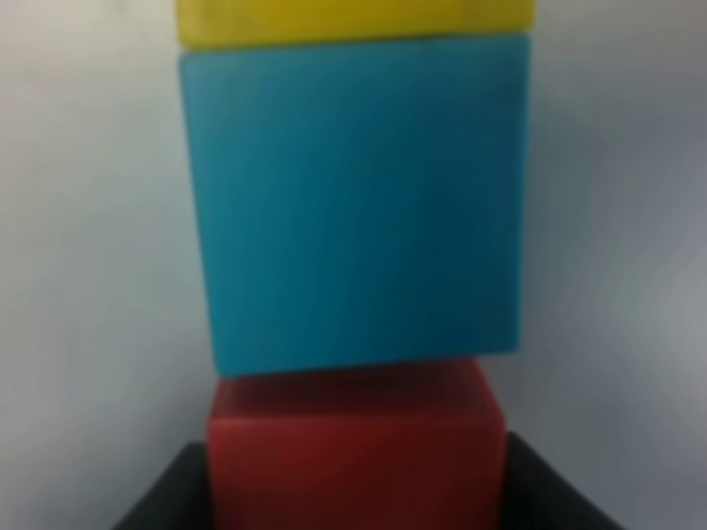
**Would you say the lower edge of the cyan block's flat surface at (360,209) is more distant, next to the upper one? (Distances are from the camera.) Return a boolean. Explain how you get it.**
Normal (right, down, forward): [0.14, 0.22, -0.97]
Result: true

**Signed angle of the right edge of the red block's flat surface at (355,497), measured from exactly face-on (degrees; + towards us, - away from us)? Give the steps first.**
Normal (right, down, forward): [0.06, 0.21, -0.98]
Result: -4

